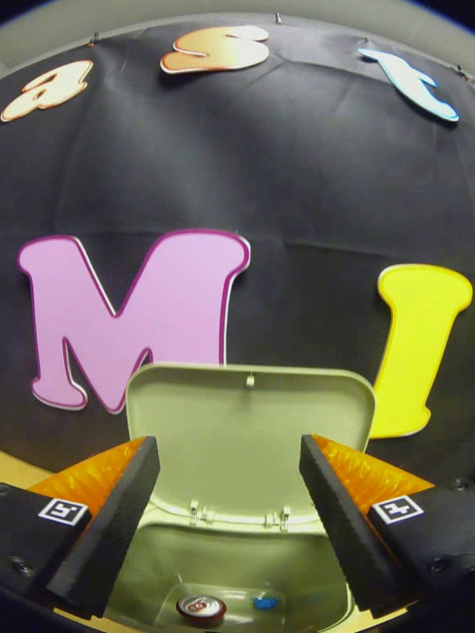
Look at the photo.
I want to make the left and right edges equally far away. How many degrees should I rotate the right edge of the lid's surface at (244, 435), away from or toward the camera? Turn it 6 deg away from the camera.
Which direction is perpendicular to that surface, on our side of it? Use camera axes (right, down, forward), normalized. [-0.11, 0.06, -0.99]
